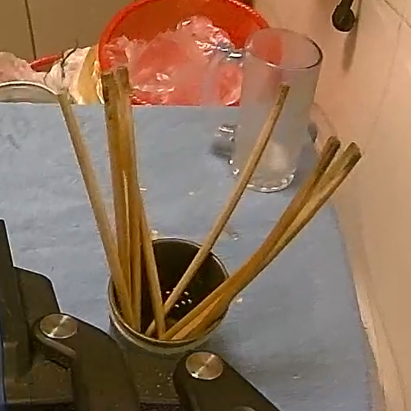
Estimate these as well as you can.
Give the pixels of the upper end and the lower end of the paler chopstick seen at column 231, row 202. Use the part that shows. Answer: column 286, row 85 and column 164, row 313
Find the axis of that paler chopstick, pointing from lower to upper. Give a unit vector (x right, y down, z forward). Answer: (0.45, -0.83, -0.32)
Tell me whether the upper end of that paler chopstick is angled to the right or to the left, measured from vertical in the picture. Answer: right
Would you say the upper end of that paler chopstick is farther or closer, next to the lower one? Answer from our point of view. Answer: closer
